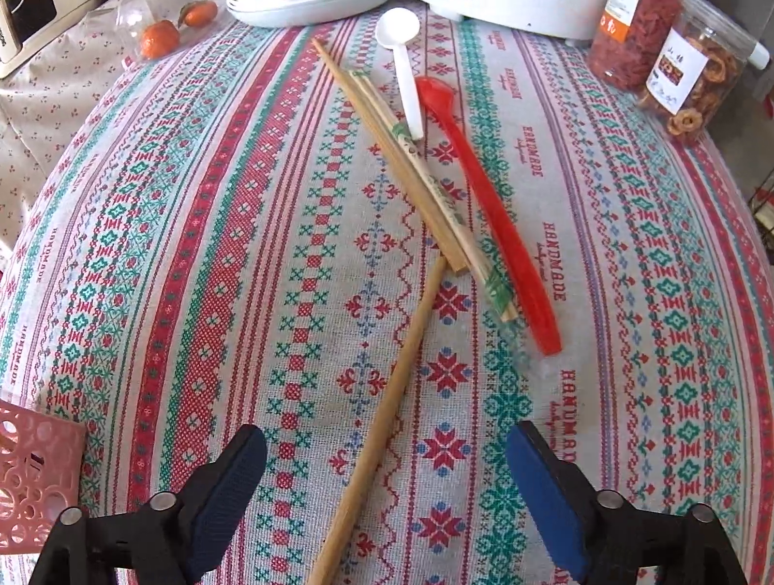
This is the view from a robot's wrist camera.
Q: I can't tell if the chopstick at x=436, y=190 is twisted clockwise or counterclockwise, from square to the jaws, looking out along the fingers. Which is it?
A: CCW.
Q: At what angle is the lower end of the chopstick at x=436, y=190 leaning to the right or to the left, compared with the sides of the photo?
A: Right by 32 deg.
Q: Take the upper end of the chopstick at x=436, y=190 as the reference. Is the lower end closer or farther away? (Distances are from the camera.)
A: Closer.
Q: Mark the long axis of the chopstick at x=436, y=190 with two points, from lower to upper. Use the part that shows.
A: x=510, y=321 and x=352, y=68
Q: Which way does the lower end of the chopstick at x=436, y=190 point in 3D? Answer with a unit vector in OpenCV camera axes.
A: x=0.36, y=0.84, z=-0.41
